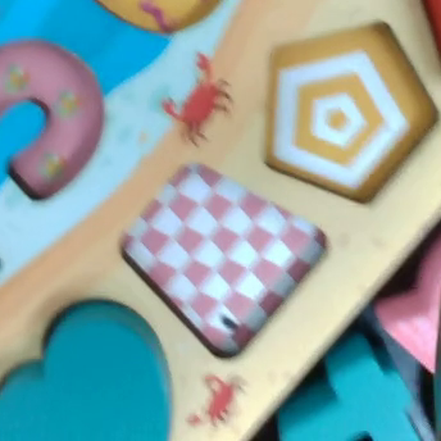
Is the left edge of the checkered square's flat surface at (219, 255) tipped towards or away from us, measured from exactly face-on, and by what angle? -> Towards by 1 degree
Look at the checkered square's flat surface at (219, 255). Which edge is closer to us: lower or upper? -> Upper
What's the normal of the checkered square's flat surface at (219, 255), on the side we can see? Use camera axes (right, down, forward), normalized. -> x=0.02, y=0.32, z=-0.95
